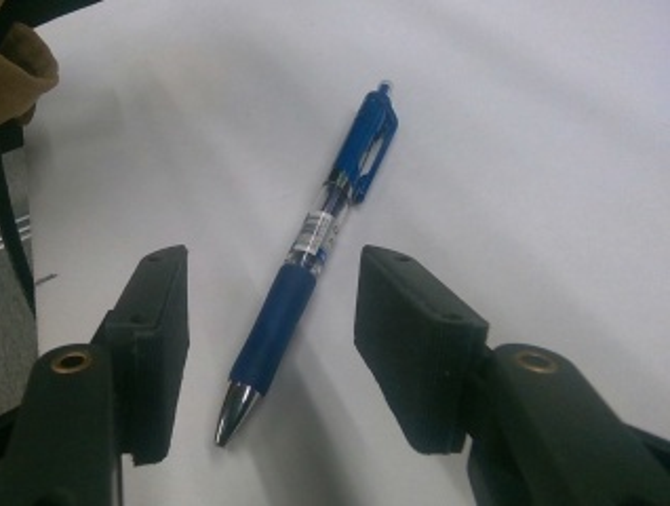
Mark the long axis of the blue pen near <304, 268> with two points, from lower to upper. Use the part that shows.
<216, 444> and <393, 85>
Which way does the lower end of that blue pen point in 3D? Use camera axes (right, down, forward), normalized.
(-0.34, 0.76, -0.55)
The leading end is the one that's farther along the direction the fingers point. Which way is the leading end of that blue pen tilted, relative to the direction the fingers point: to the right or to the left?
Right
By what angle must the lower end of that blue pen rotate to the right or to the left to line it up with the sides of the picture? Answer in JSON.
{"turn": "right", "degrees": 26}
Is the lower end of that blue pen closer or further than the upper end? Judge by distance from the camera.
Closer
